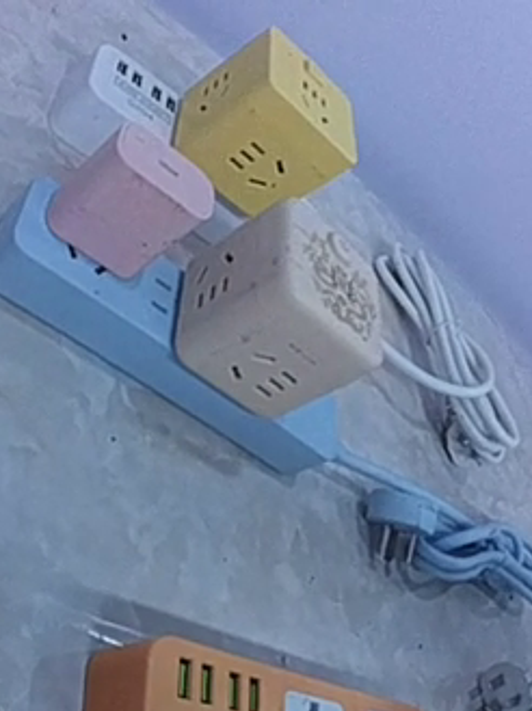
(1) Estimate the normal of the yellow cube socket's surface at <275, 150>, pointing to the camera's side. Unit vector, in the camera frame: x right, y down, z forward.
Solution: (-0.03, 0.76, -0.64)
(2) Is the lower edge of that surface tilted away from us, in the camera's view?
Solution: yes
